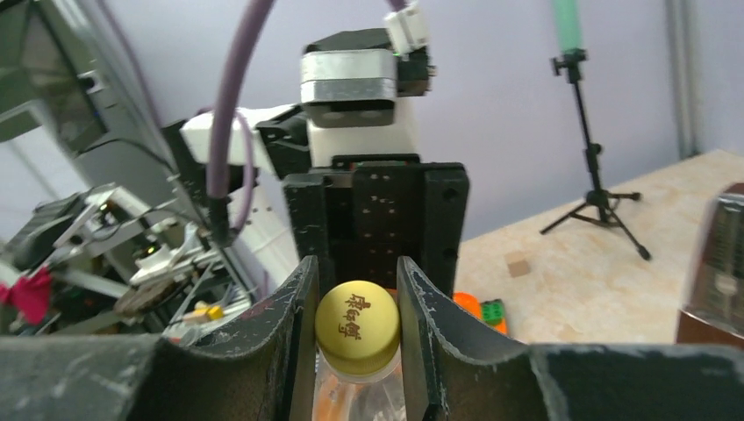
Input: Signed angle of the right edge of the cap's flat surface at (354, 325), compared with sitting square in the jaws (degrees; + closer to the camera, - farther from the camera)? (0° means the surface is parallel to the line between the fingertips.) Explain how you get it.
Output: Normal (right, down, forward): [-0.09, -0.56, -0.83]
Line between the fingertips: [1.00, 0.01, 0.01]
Result: 6
